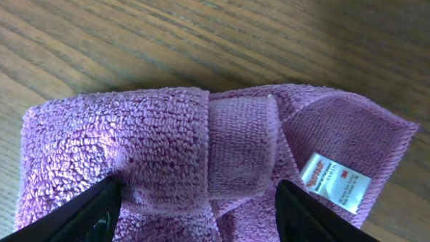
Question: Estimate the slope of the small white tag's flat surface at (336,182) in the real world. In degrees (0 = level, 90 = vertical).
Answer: 8°

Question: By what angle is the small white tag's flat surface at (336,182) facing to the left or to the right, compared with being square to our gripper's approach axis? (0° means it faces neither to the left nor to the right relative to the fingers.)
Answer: 12° left

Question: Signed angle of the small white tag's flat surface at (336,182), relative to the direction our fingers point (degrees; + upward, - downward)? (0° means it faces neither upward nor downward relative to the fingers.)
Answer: 31

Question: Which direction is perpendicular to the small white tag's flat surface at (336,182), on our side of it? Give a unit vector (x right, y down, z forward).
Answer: (-0.11, -0.06, -0.99)

